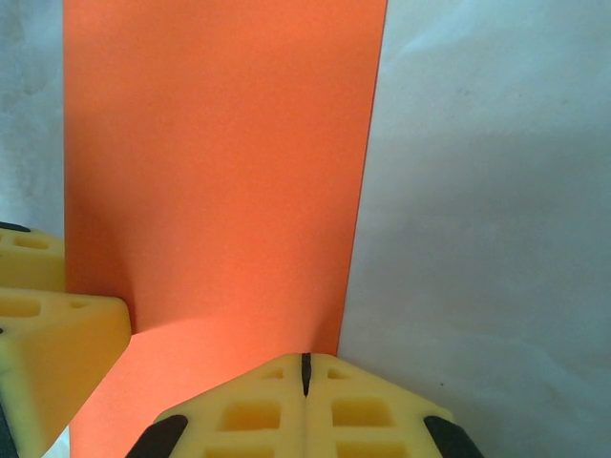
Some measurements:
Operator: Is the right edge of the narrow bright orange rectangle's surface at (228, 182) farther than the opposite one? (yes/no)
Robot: no
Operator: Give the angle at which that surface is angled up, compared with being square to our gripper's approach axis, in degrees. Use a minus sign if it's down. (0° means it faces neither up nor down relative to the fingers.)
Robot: 20
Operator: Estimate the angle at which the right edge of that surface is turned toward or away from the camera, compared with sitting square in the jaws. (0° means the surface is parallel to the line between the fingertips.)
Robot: 25° toward
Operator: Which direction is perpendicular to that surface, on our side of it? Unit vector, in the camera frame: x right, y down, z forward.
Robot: (-0.41, 0.09, -0.91)
